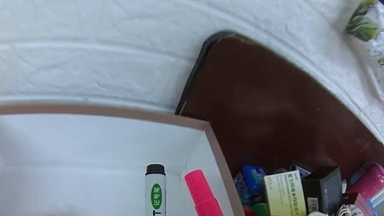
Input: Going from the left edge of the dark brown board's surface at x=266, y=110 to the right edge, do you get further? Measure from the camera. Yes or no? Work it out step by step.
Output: Normal (right, down, forward): (0.20, 0.55, -0.81)
Result: Yes.
